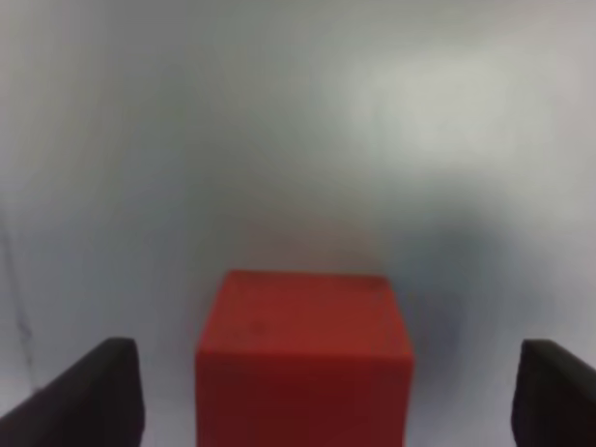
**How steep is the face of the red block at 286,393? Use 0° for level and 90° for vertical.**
1°

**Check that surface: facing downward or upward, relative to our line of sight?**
down

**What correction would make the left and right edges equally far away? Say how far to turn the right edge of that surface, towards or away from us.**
turn it 1° towards us

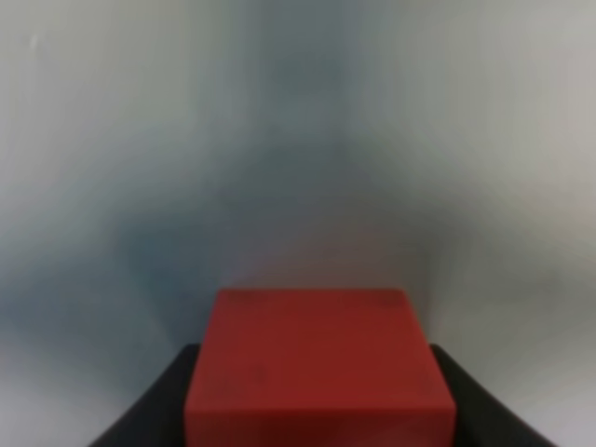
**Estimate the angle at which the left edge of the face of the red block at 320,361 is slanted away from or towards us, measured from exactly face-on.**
4° towards

